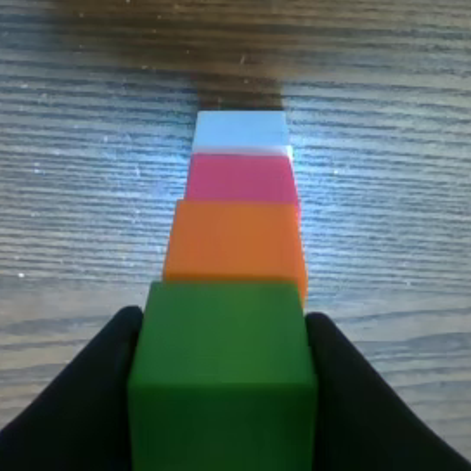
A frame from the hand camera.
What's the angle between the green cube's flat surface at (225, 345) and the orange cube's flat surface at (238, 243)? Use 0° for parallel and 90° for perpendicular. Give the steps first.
Normal (right, down, forward): x=0.01, y=-0.82, z=-0.57
Other normal: x=0.01, y=-0.82, z=-0.57
Result: 0°
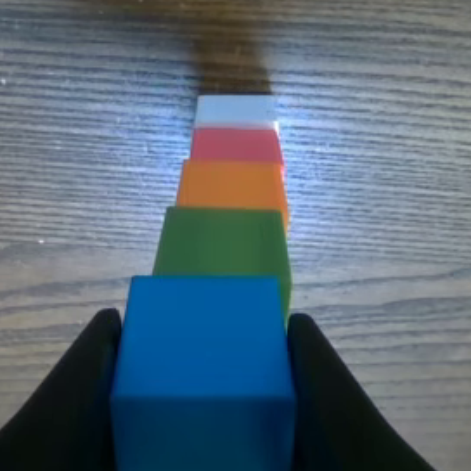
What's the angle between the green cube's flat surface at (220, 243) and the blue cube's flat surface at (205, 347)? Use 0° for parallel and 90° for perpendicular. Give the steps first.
Normal (right, down, forward): x=0.00, y=-0.73, z=-0.68
Other normal: x=0.04, y=-0.77, z=-0.63
Result: 4°
